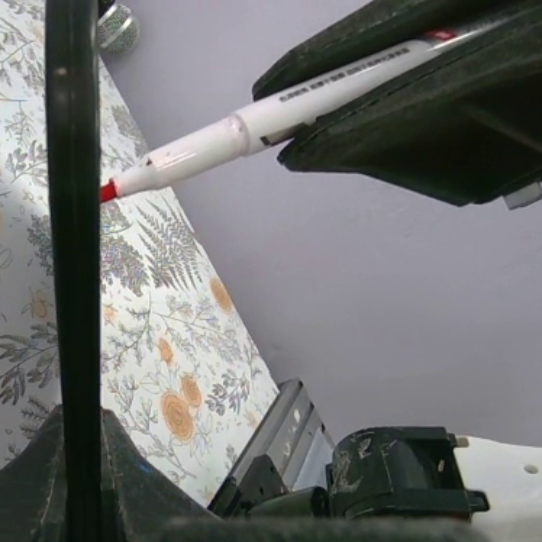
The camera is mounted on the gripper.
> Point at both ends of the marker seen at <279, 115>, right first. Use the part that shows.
<520, 2> and <100, 198>
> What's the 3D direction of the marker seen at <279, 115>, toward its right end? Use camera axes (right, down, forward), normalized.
[0.84, -0.40, 0.37]
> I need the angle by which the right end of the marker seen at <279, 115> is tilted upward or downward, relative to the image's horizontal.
25° up
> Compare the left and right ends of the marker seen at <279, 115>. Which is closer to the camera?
left
